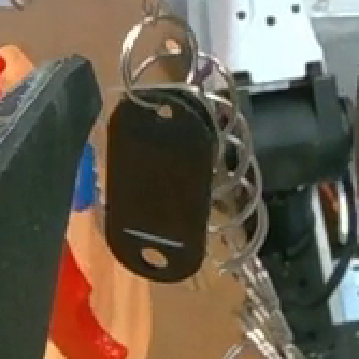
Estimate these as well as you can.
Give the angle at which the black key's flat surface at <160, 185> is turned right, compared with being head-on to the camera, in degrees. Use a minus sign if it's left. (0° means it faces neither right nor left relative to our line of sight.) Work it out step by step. Normal (right, down, forward): (-0.09, 0.60, -0.80)
Result: -8
